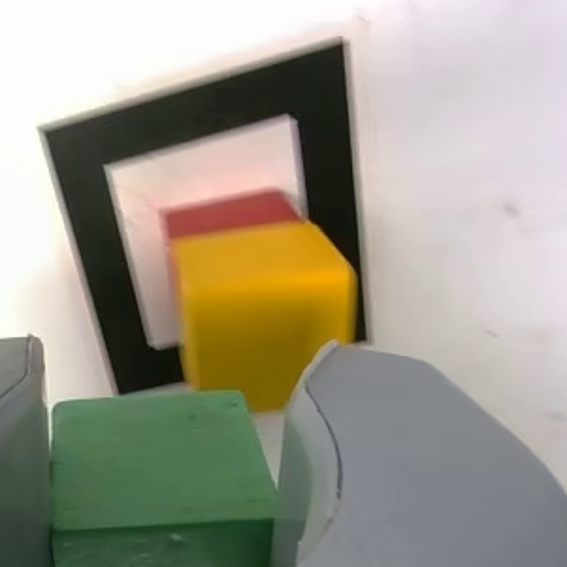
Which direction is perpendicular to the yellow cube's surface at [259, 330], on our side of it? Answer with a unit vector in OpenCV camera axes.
(0.20, 0.36, -0.91)

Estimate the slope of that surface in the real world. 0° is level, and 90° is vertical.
1°

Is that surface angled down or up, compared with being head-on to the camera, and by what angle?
25° down

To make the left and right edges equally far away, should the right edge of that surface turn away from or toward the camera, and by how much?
turn it 11° toward the camera

